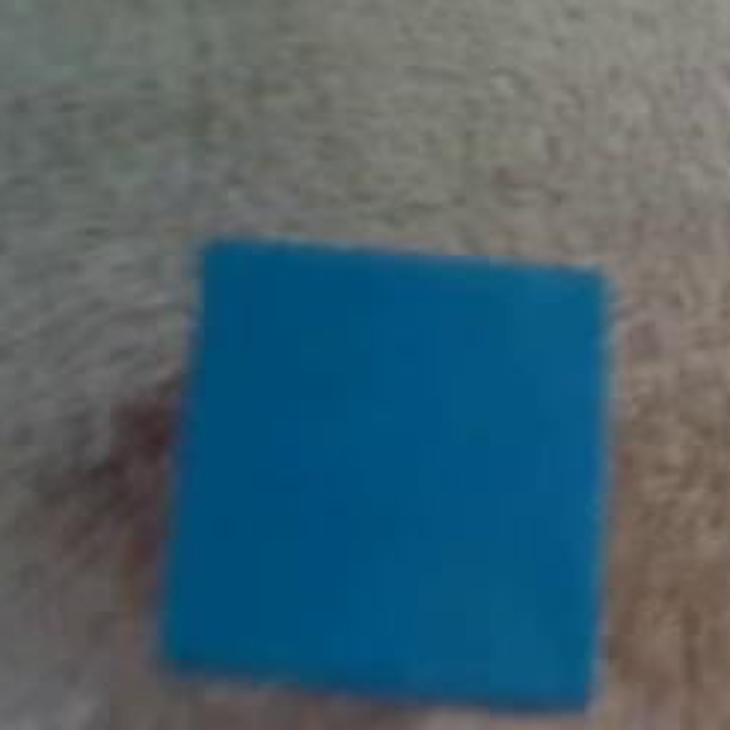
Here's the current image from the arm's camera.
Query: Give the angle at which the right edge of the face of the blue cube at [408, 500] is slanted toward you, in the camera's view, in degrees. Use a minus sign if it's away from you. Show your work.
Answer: Normal (right, down, forward): [0.06, -0.25, -0.97]
Result: -5
